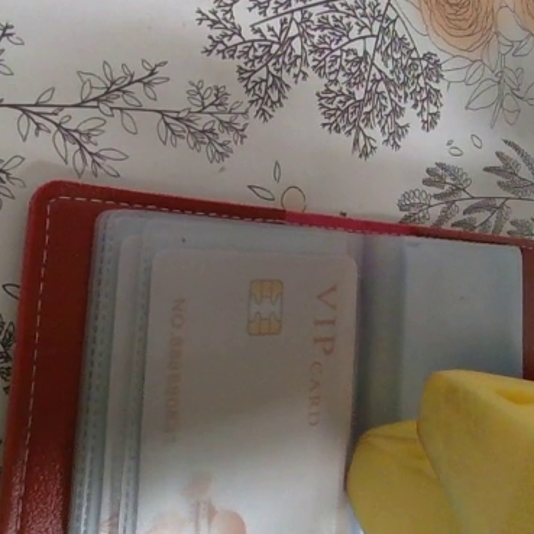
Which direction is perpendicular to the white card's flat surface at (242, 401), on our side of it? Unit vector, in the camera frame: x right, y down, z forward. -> (0.61, 0.03, -0.80)
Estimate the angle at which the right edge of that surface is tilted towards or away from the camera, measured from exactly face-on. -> 36 degrees away
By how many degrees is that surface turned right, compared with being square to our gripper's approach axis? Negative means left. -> 32
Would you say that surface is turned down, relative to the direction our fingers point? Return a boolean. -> false
